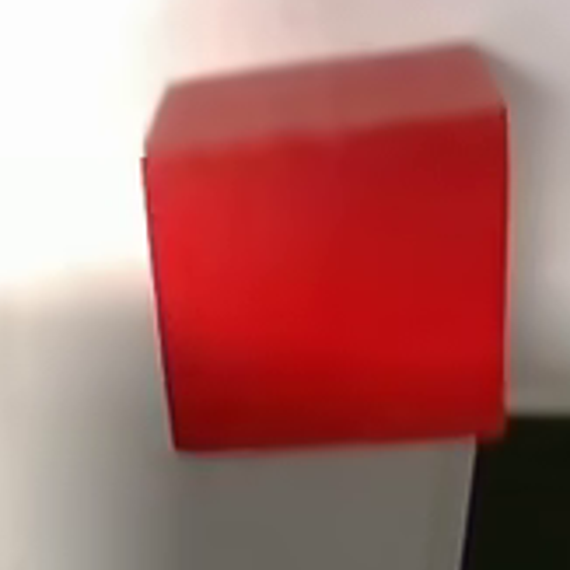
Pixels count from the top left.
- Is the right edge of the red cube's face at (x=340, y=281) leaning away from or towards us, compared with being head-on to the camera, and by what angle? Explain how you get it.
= Normal (right, down, forward): x=0.01, y=0.34, z=-0.94
Result: 3° away from us
